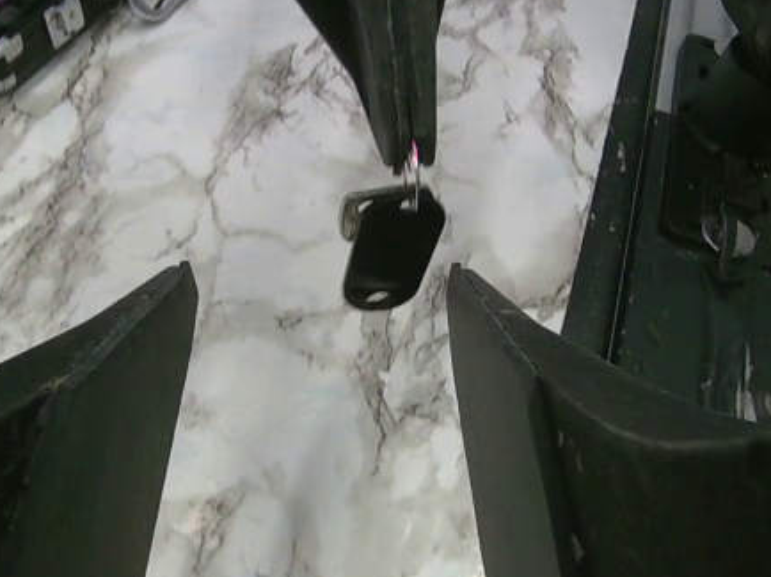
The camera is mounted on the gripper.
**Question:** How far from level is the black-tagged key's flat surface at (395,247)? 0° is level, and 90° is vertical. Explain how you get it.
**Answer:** Normal (right, down, forward): x=0.11, y=0.73, z=-0.68
Up: x=0.16, y=-0.52, z=-0.84
Result: 78 deg

